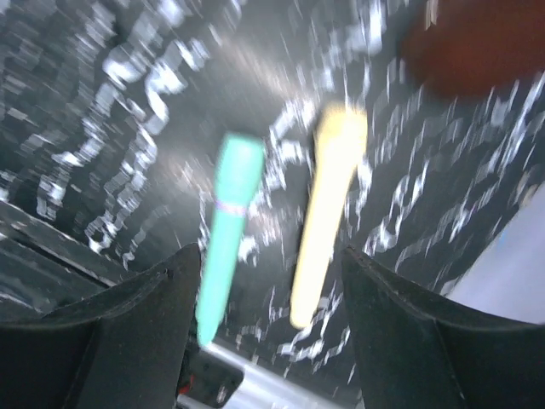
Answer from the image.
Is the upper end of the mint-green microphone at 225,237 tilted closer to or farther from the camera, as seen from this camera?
closer to the camera
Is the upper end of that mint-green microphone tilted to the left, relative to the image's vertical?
no
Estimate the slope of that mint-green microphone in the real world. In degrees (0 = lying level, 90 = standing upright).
2°
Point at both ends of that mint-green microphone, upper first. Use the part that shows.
245,135 and 204,345
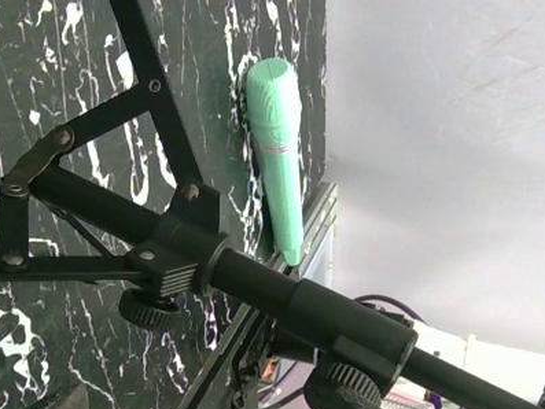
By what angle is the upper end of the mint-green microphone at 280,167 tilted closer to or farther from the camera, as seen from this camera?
closer to the camera by 44°
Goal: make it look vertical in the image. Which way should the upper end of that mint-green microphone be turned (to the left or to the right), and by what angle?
turn it to the right by 7°
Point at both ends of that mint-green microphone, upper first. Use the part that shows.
267,59 and 292,265
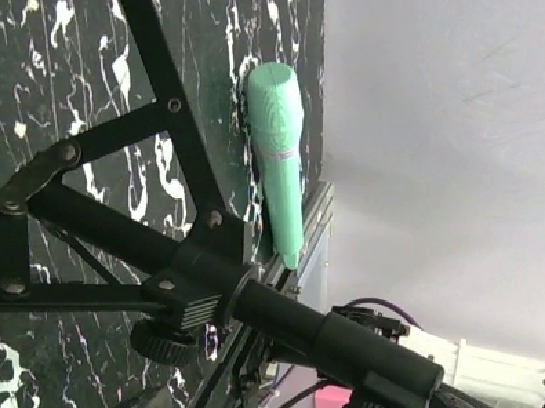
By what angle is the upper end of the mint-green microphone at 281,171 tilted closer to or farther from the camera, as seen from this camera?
closer to the camera by 46°
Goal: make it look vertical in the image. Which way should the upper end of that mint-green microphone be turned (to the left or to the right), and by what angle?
turn it to the right by 6°
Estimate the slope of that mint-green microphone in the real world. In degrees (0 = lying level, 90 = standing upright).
3°
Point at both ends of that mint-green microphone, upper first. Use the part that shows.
270,63 and 291,269
